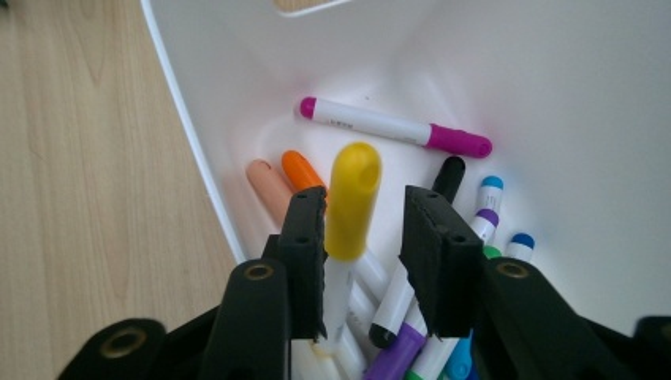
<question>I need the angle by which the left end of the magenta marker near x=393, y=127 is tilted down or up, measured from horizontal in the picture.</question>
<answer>Up by 12°.</answer>
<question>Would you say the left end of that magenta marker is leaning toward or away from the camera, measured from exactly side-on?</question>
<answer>Toward.</answer>
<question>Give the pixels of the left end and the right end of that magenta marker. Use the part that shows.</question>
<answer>x=300, y=107 and x=491, y=149</answer>
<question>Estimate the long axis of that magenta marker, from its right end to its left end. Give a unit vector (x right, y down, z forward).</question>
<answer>(-0.98, -0.20, -0.08)</answer>
